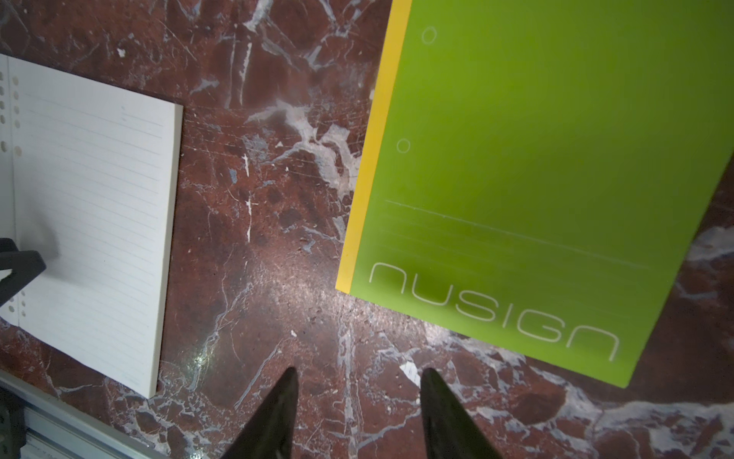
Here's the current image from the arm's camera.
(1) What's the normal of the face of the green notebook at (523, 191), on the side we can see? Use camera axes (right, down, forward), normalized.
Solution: x=-0.19, y=0.13, z=-0.97
